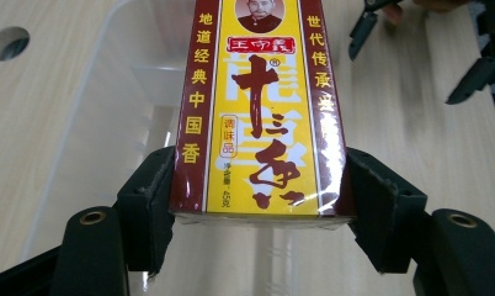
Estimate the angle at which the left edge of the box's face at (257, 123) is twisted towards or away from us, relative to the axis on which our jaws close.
1 deg away
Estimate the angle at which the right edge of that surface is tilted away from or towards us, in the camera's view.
5 deg away
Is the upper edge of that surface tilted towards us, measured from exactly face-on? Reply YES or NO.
NO
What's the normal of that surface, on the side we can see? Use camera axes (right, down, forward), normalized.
[0.04, -0.37, -0.93]
